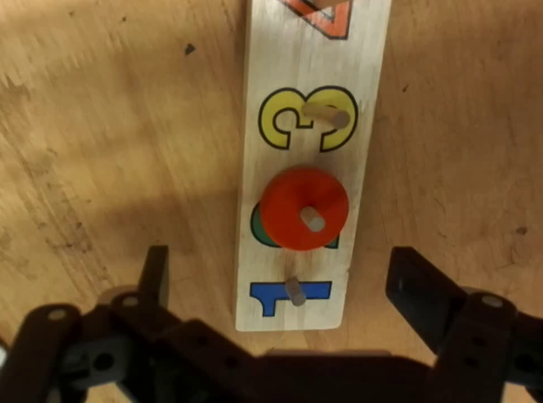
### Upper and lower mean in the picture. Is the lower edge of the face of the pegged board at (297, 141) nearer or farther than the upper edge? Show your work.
Normal (right, down, forward): [0.20, 0.33, -0.92]
Result: farther

